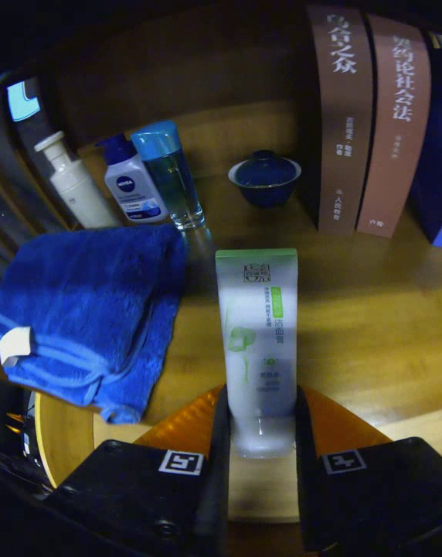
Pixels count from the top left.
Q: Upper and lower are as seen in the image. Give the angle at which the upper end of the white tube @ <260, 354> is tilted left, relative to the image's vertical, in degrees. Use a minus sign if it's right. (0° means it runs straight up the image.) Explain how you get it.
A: Ends: upper <255, 249>; lower <266, 457>
Result: 3
